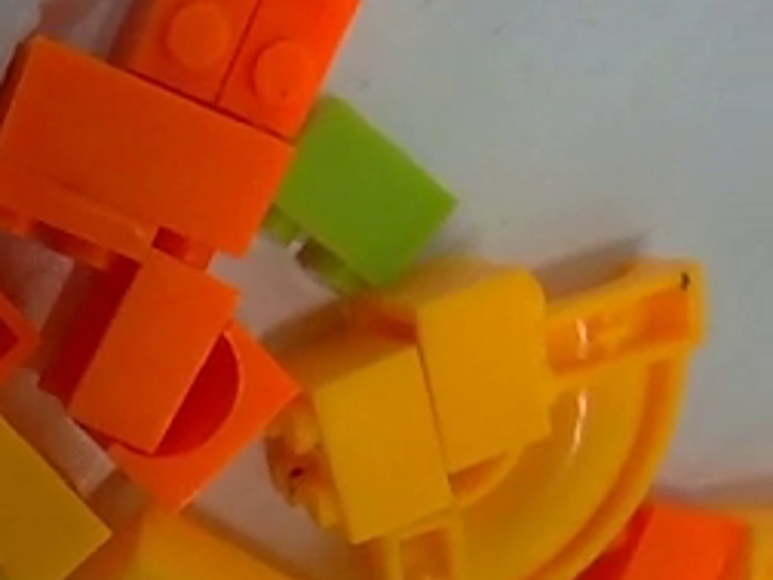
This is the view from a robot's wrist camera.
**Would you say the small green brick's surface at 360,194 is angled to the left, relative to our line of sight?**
no

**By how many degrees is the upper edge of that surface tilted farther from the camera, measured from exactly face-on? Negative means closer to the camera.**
-3

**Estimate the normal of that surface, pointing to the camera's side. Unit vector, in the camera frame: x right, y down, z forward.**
(0.37, 0.11, -0.92)

